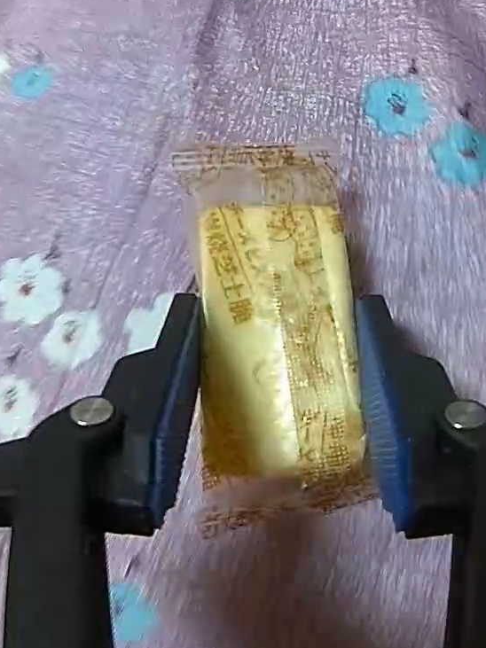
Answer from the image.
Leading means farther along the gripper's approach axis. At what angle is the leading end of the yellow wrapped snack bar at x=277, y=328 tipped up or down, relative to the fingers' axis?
47° up.

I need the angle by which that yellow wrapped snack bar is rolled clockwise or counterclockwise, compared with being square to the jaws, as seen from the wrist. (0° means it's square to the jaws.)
4° counterclockwise.

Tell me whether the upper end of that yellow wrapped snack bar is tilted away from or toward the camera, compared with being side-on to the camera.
Away.

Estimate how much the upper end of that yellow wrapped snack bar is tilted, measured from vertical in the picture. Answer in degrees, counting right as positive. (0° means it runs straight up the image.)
-3

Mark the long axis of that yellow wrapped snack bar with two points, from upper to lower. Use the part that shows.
x=266, y=140 and x=288, y=515

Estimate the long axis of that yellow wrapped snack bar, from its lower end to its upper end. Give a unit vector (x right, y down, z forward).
(-0.03, -0.97, 0.22)

